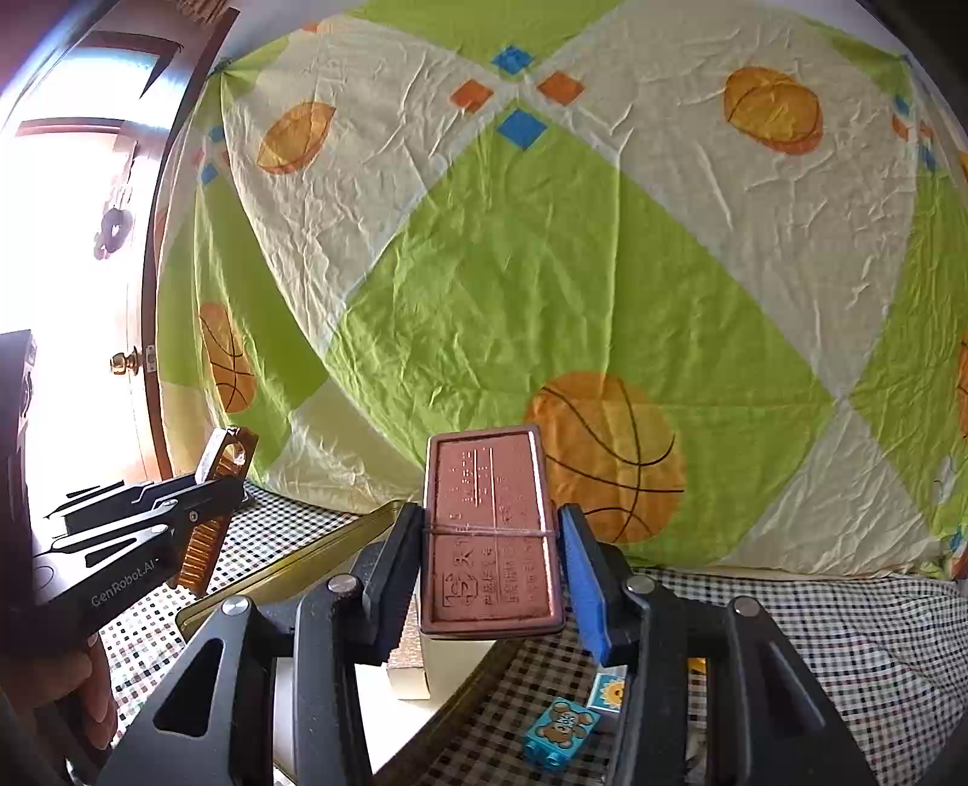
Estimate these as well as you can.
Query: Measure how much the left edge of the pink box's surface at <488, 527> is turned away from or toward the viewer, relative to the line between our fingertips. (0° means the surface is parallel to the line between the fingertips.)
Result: away from the viewer by 6°
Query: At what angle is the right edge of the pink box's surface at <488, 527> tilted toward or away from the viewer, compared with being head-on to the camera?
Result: toward the viewer by 7°
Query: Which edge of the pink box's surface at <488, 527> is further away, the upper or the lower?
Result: the upper edge
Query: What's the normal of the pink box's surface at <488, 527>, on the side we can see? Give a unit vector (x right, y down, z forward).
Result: (-0.12, -0.68, -0.73)
